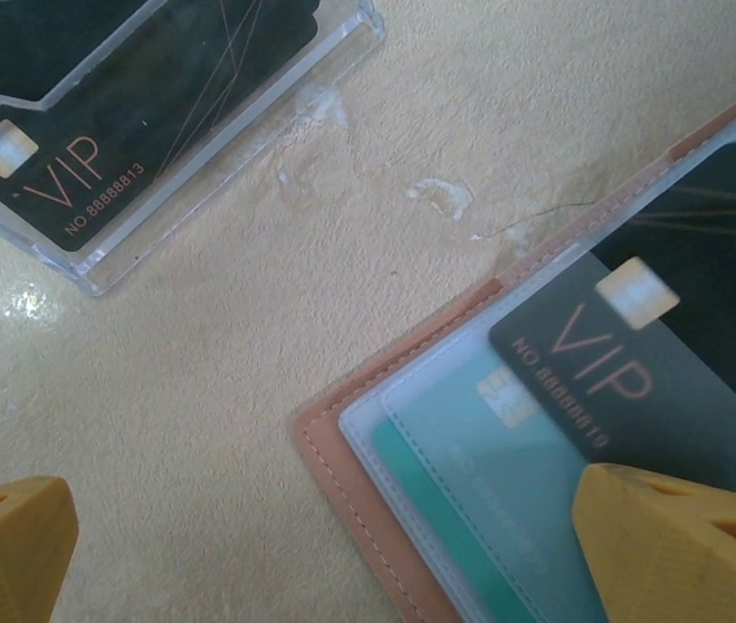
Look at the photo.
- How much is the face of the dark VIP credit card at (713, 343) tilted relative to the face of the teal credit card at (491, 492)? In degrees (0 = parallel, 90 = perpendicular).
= 8 deg
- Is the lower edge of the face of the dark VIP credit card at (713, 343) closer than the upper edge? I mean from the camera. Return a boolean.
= true
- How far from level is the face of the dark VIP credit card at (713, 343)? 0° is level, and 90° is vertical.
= 7 deg
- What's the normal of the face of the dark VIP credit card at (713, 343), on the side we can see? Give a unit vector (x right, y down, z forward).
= [-0.06, -0.29, -0.95]
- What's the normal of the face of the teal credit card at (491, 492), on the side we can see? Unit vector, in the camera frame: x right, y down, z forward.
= [-0.12, -0.17, -0.98]
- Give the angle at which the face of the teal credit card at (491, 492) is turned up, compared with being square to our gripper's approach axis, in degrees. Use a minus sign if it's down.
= 37
